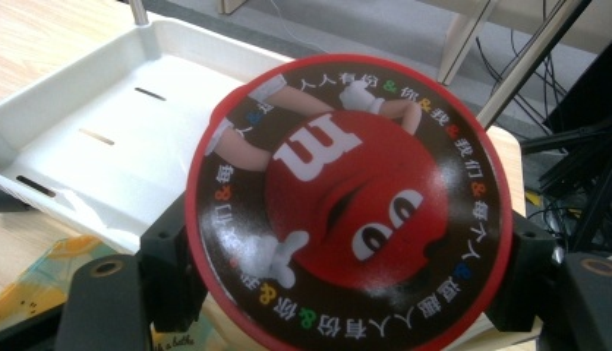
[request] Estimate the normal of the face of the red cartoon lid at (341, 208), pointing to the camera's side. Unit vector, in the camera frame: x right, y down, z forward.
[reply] [0.03, -0.30, -0.95]
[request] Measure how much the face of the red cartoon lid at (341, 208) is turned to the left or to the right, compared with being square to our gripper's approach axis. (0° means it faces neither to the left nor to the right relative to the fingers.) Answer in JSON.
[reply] {"direction": "right", "degrees": 1}
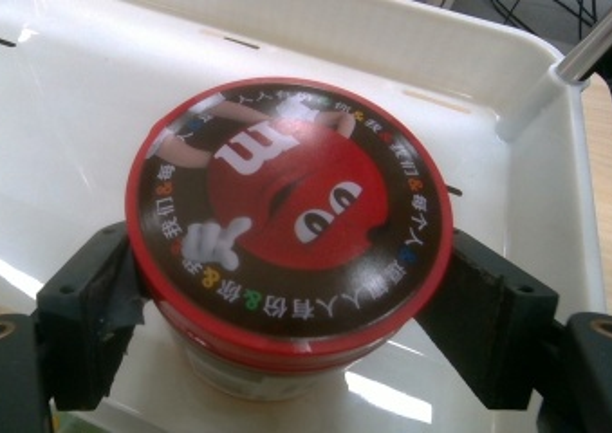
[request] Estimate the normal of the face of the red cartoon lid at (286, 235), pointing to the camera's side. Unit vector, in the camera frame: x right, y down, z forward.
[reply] [0.16, -0.44, -0.89]
